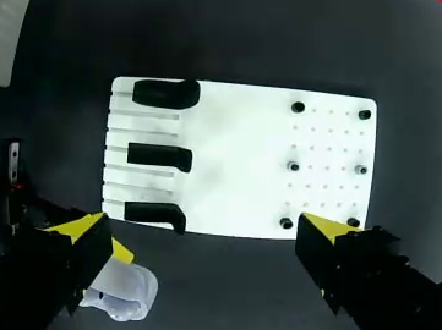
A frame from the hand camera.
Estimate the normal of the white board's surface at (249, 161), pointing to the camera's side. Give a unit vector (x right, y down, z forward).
[-0.02, 0.09, -1.00]
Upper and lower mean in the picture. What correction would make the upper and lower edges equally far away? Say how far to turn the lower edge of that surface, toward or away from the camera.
Turn it 4° toward the camera.
